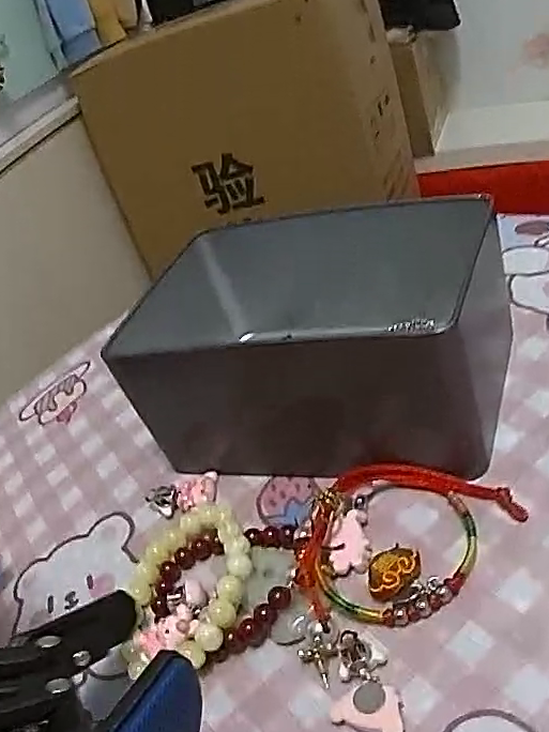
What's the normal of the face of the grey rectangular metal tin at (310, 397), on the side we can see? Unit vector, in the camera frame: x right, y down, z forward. x=-0.34, y=0.66, z=-0.67
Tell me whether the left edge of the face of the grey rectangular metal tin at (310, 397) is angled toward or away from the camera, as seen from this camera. away from the camera
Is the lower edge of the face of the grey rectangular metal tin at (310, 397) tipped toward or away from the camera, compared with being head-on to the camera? away from the camera
